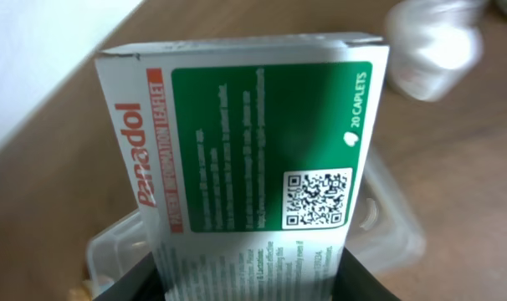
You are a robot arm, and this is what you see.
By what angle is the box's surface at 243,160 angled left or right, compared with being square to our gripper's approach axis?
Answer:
left by 2 deg
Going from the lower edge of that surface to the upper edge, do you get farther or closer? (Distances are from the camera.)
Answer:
closer
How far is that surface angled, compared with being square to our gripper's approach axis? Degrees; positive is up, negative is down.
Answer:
-1
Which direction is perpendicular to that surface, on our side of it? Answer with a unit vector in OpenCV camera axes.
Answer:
(0.01, 0.43, -0.90)
